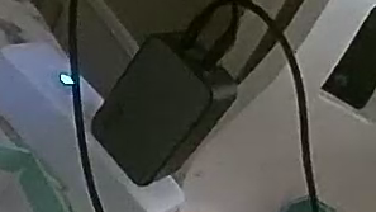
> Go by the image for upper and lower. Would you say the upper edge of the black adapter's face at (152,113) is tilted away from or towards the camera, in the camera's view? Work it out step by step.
Normal (right, down, forward): [-0.39, 0.16, -0.91]
Result: Towards.
